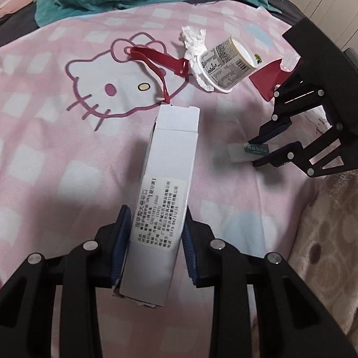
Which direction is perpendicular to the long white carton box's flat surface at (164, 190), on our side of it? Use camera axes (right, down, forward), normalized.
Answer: (0.01, -0.27, -0.96)
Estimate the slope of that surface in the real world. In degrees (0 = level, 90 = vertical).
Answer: 12°.
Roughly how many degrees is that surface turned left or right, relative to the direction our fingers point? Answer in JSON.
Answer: {"direction": "left", "degrees": 8}
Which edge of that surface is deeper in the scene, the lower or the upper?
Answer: Upper.
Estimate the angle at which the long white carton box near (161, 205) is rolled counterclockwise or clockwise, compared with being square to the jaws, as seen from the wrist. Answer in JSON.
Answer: {"direction": "clockwise", "degrees": 13}
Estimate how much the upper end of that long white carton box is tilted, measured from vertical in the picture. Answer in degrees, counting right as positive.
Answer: 10
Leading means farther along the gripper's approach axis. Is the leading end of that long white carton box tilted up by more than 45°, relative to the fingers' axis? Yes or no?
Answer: Yes.
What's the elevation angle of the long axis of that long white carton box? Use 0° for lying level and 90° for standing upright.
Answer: 0°.
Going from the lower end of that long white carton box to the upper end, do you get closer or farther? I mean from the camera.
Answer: Farther.
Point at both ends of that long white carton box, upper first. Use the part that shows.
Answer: (178, 104) and (142, 303)
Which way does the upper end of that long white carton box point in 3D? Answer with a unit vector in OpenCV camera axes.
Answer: (0.15, -0.95, 0.27)
